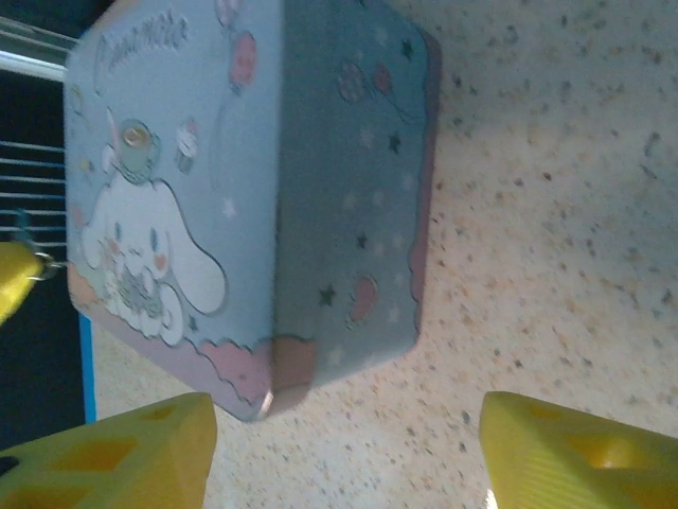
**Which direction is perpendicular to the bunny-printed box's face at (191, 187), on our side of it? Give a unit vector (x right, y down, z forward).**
x=-0.68, y=0.06, z=-0.73

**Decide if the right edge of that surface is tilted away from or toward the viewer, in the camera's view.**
toward

